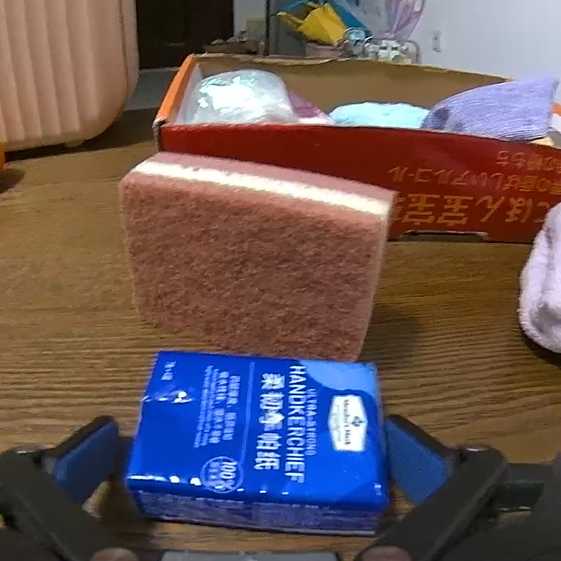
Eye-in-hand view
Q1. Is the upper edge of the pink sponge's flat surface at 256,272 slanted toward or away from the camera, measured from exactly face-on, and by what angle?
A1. toward by 33 deg

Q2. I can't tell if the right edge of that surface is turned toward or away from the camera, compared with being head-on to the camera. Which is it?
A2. toward

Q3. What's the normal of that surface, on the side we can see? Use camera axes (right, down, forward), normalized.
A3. [-0.29, 0.52, -0.80]

